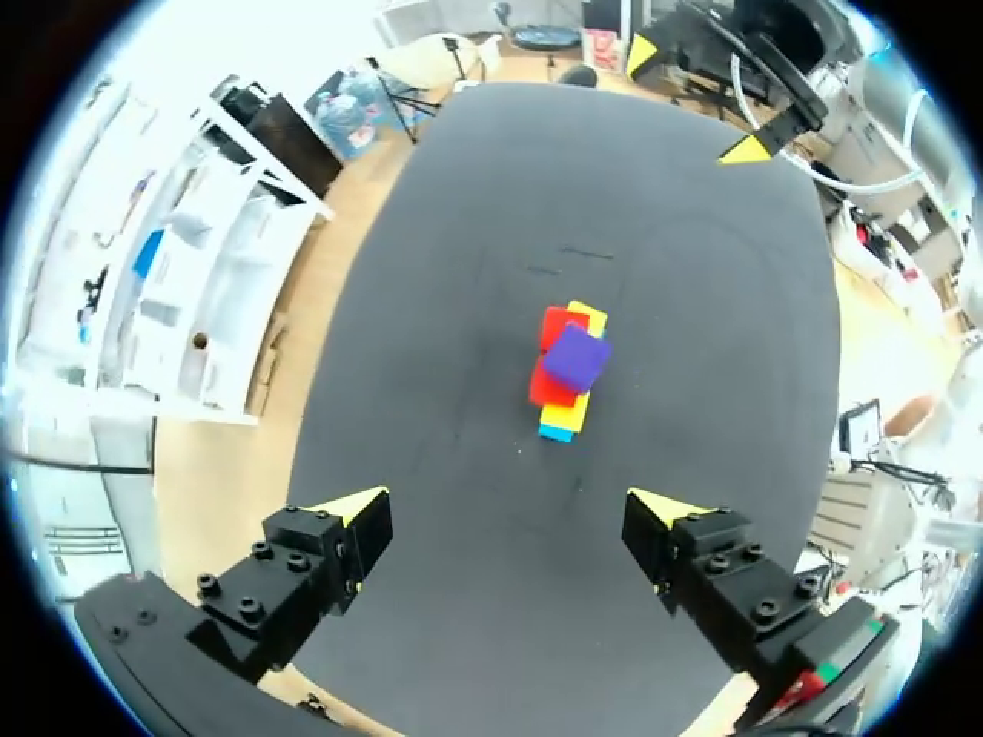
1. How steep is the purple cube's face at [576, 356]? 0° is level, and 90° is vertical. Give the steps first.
Normal (right, down, forward): x=-0.14, y=-0.16, z=-0.98
Up: x=-0.21, y=-0.18, z=-0.96
Result: 4 degrees
